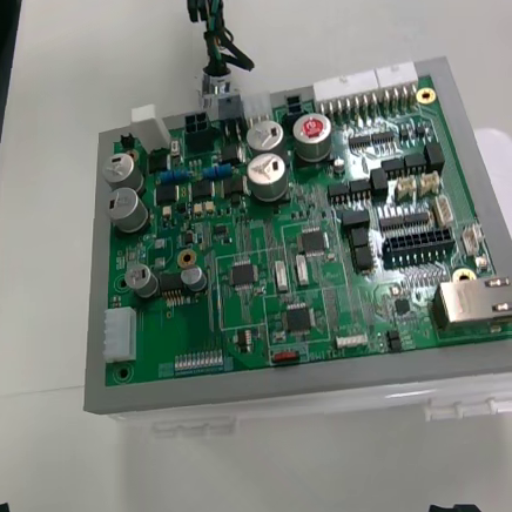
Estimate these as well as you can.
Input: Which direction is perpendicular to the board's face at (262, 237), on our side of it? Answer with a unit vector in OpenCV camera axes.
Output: x=-0.17, y=-0.44, z=-0.88
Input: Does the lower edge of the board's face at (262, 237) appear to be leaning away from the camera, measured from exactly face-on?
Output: no
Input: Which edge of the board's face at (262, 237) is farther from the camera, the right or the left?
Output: the left edge
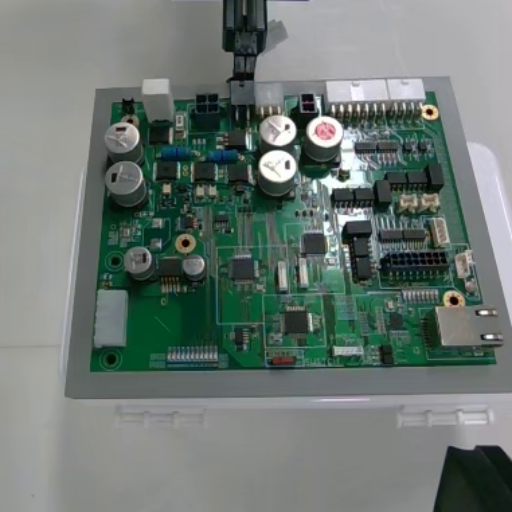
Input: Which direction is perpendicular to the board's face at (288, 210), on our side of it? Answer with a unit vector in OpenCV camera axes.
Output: x=0.02, y=-0.32, z=-0.95
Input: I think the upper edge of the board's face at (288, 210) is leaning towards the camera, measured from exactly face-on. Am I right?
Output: no
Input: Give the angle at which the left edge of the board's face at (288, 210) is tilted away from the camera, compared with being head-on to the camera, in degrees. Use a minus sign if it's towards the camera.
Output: -5
